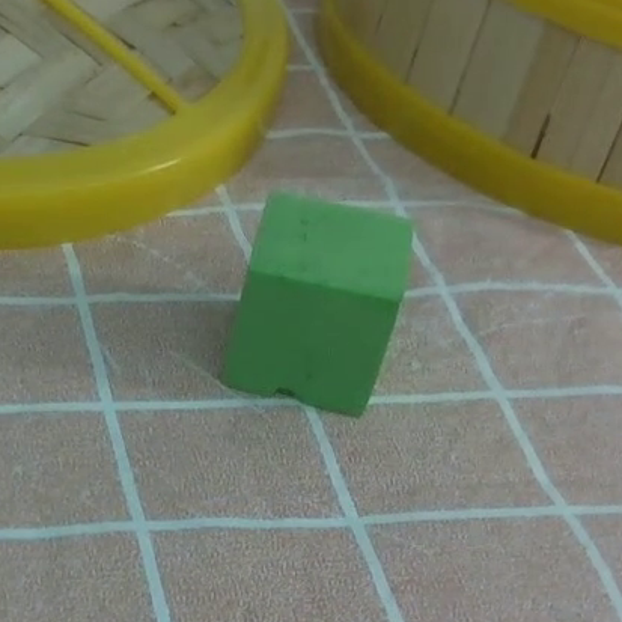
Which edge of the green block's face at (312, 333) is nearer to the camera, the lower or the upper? The upper edge
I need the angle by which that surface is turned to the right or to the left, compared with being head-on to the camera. 5° to the left
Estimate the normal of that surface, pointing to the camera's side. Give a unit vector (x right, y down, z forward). x=-0.08, y=0.54, z=-0.84
